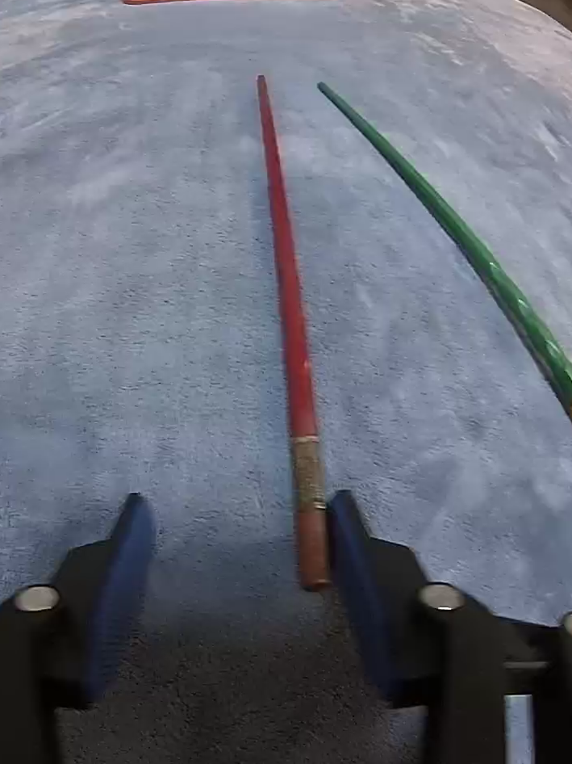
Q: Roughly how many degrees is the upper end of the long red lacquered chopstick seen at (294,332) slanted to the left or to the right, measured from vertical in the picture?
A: left by 6°
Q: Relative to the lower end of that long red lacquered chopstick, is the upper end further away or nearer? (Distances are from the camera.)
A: further away
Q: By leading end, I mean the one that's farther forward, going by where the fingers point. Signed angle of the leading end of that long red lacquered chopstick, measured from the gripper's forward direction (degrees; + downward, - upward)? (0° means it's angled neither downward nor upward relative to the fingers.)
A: -45
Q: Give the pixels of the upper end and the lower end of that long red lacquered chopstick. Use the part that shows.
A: (260,76) and (316,589)
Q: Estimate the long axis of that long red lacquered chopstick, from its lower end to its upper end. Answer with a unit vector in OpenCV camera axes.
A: [-0.08, -0.88, 0.47]
